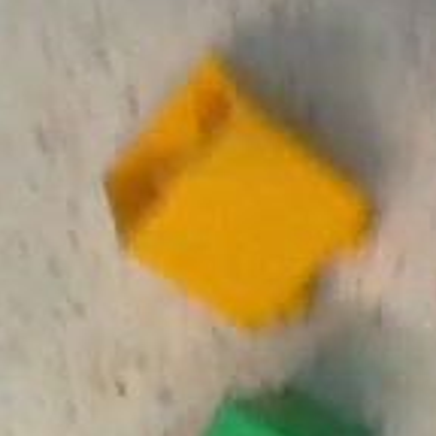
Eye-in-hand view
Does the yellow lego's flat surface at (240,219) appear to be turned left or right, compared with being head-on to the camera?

right

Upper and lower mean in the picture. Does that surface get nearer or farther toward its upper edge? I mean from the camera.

nearer

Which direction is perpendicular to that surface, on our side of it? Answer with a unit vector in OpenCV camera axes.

(0.12, 0.39, -0.91)

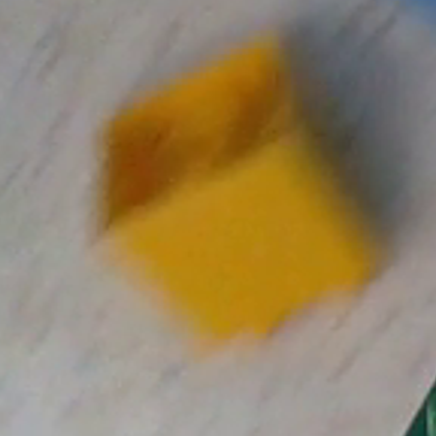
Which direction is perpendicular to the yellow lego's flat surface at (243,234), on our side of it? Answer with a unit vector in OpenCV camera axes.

(-0.02, 0.58, -0.82)

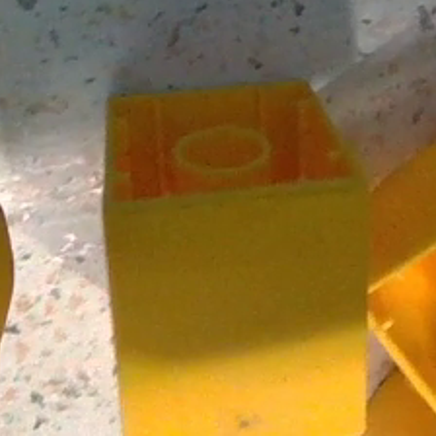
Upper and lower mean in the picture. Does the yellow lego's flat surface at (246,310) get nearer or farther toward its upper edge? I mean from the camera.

nearer

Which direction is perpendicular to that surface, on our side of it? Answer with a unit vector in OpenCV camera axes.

(0.12, 0.54, -0.83)

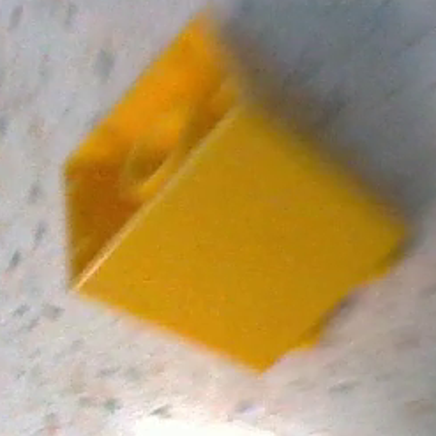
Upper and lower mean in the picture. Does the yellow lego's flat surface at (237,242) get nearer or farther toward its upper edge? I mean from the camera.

nearer

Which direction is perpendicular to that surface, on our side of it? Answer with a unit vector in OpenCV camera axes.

(0.07, 0.50, -0.86)

